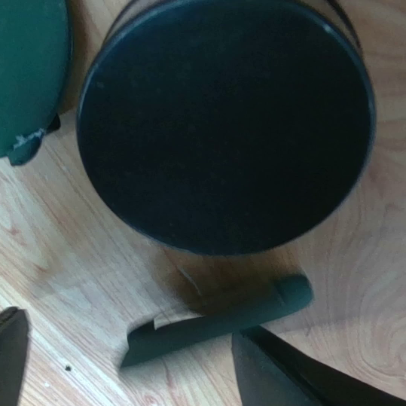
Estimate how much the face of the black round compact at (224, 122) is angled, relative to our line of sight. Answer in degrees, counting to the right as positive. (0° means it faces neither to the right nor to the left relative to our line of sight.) -1
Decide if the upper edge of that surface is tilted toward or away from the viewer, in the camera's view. toward the viewer
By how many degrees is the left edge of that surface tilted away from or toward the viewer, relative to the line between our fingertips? away from the viewer by 9°
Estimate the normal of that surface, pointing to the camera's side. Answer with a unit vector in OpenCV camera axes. [-0.05, 0.56, -0.83]
